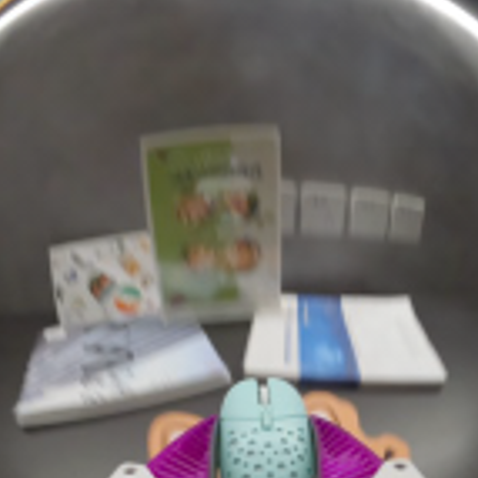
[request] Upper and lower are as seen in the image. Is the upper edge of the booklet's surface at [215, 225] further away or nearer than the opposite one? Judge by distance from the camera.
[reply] Nearer.
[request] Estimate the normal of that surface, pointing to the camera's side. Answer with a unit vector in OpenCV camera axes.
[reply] [0.07, 0.23, -0.97]
